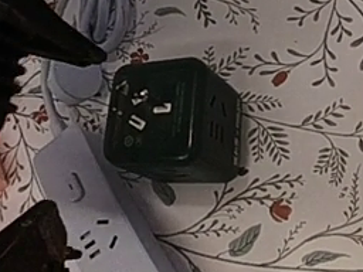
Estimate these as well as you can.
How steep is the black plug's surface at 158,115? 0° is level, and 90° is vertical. 4 deg.
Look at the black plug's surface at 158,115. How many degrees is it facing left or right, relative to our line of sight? Left by 31 deg.
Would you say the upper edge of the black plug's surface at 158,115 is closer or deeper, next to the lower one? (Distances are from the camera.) Deeper.
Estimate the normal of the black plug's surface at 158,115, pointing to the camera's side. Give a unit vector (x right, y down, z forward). [-0.46, -0.24, -0.85]
